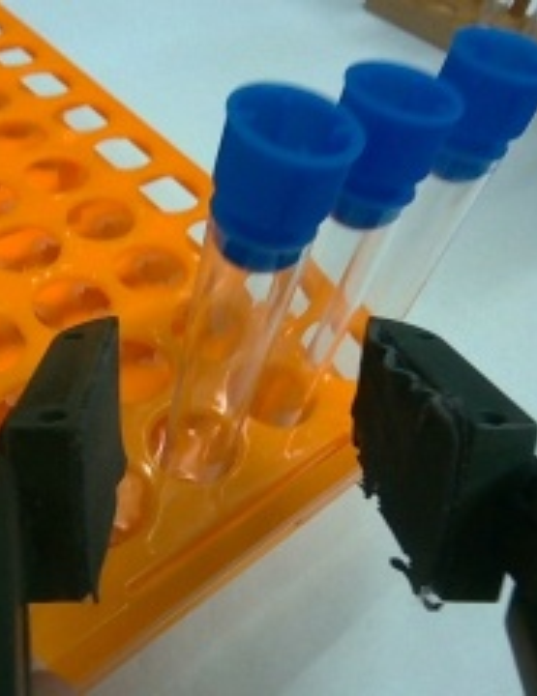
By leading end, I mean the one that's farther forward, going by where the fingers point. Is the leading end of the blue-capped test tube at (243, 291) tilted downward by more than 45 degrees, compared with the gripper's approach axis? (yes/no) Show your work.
Ends: lower (189, 480); upper (302, 89)
Axis, upper to lower (right, down, forward): [-0.23, 0.62, 0.75]
Fingers: [-0.13, -0.30, 0.95]
Result: yes
